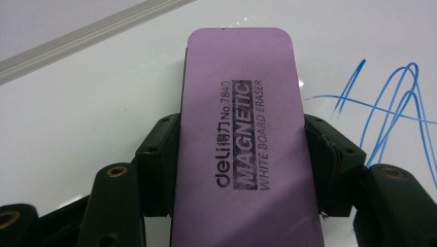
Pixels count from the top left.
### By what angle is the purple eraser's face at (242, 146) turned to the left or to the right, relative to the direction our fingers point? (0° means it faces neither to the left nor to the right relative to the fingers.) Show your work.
Normal (right, down, forward): (-0.01, -0.37, -0.93)
Fingers: (0.00, -0.30, 0.95)
Result: 0 deg.

